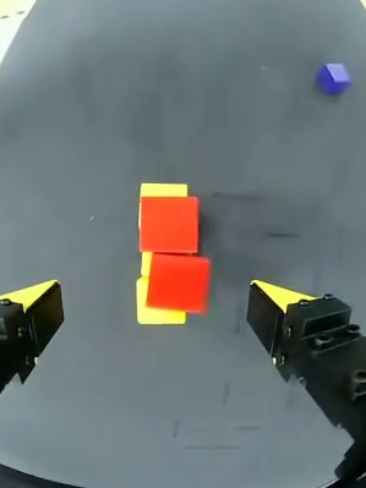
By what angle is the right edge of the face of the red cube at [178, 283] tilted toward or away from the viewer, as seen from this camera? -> 0°
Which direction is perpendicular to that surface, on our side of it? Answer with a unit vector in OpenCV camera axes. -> (0.01, 0.00, -1.00)
